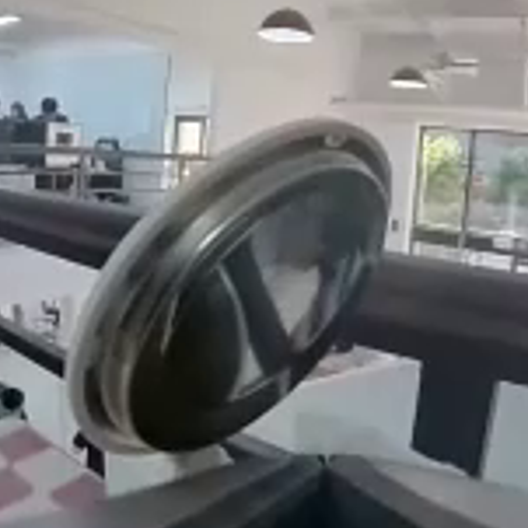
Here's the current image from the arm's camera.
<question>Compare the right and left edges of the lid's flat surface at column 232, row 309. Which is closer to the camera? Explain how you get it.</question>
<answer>Normal (right, down, forward): (0.65, 0.54, -0.53)
Result: the left edge</answer>
